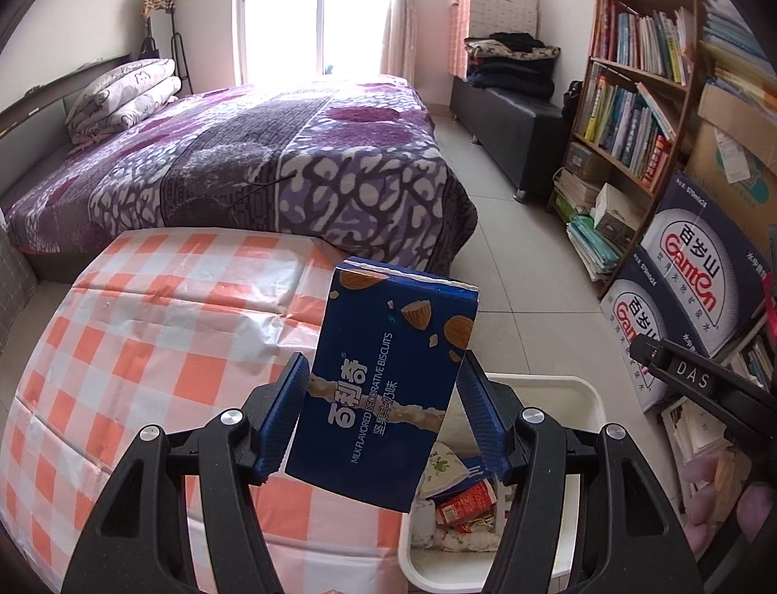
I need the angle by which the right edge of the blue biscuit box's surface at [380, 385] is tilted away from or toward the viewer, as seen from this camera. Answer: toward by 8°
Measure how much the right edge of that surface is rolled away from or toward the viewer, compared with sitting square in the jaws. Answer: toward by 8°
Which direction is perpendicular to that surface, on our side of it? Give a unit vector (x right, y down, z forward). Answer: x=-0.11, y=-0.06, z=-0.99
